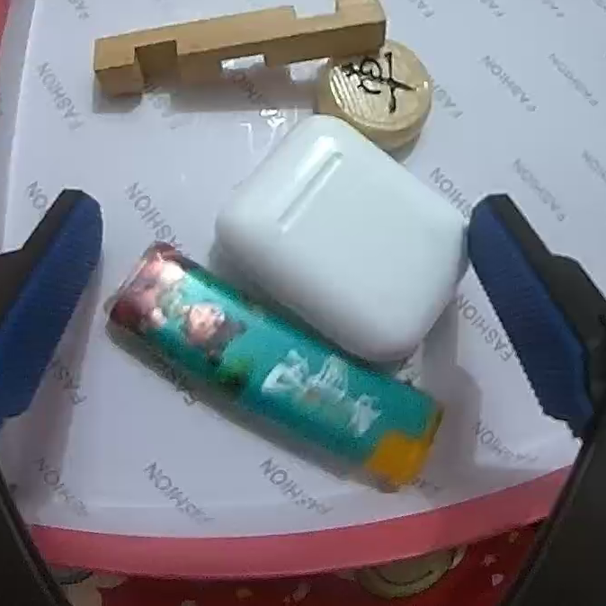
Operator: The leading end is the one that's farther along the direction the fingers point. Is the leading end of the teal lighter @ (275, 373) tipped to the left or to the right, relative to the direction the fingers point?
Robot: To the left.
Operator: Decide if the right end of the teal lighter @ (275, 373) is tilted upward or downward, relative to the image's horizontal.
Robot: Downward.
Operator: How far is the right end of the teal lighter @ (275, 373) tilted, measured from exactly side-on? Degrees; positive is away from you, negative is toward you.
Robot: 8
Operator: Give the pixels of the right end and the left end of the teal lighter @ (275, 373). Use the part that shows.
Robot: (431, 453) and (127, 275)
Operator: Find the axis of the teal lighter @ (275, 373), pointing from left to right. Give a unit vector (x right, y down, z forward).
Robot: [0.84, 0.53, 0.09]
